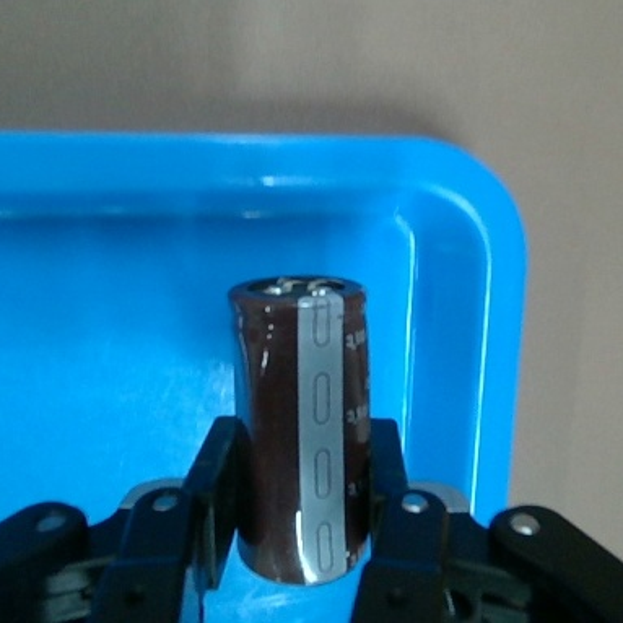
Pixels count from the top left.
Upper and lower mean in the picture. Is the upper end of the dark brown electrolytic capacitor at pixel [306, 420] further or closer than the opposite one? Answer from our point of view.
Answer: Closer.
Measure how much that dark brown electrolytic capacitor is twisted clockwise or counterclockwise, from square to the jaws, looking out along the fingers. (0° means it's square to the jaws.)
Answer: 0°.
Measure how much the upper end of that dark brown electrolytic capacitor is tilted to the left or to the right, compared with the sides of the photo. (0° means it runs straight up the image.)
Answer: 2° left.
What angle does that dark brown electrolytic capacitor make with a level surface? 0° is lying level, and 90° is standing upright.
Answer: 7°.
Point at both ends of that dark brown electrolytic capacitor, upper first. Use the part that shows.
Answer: [302, 276] and [312, 582]
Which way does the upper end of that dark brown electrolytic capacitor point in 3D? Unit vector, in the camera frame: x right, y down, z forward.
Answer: (-0.03, -0.98, -0.18)
